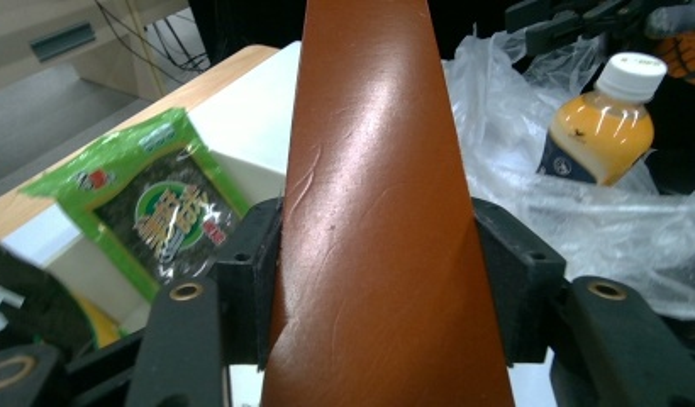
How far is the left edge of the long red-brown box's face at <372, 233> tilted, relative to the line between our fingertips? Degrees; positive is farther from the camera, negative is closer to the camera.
-1
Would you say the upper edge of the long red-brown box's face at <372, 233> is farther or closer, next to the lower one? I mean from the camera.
Farther
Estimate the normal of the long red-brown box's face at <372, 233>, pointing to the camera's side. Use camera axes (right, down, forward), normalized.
x=0.04, y=-0.53, z=-0.84
